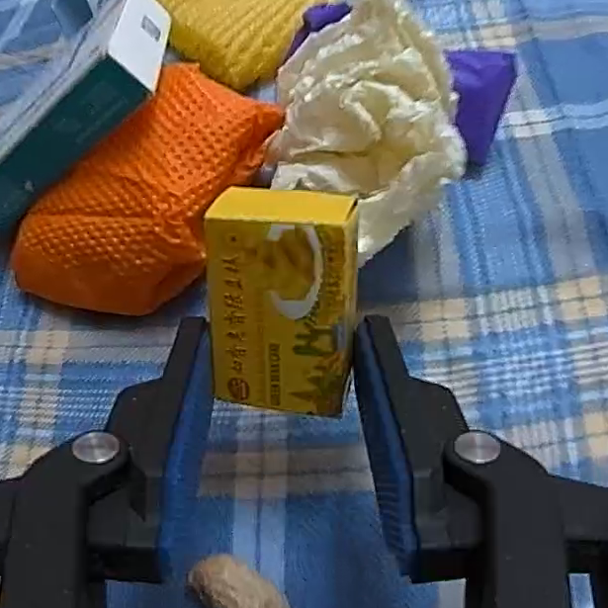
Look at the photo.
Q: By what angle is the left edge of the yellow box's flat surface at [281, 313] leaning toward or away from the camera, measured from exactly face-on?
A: Away from the camera by 14 degrees
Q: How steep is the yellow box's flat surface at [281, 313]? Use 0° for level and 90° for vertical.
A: 50 degrees
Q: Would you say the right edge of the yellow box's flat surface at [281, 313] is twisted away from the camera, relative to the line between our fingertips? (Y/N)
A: N
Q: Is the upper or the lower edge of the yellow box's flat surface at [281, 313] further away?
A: The lower edge
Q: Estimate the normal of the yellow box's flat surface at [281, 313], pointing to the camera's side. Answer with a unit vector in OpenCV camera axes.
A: x=-0.18, y=0.38, z=-0.91
